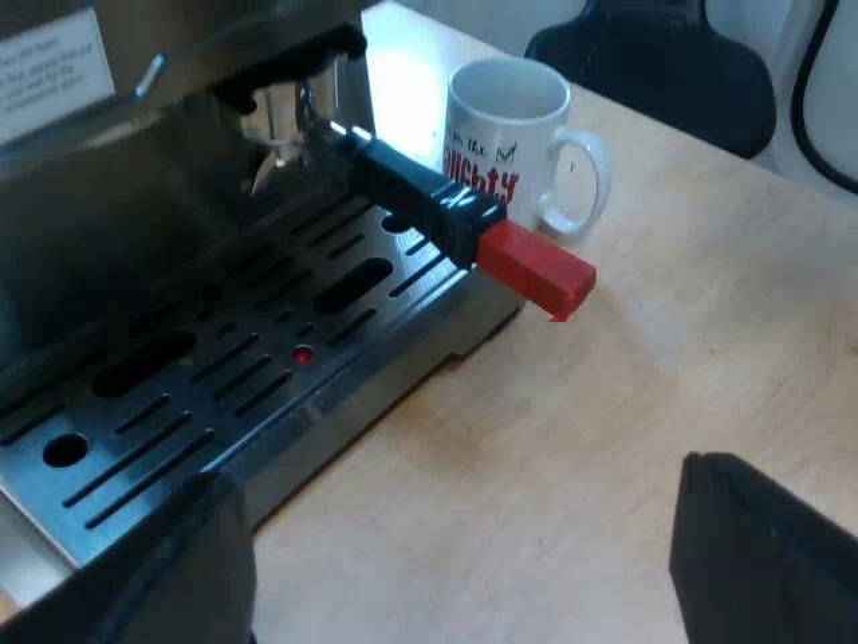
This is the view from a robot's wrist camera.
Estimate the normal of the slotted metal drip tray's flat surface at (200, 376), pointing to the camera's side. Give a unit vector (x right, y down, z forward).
[0.06, -0.70, -0.71]
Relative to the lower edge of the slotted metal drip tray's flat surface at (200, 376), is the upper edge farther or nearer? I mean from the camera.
farther
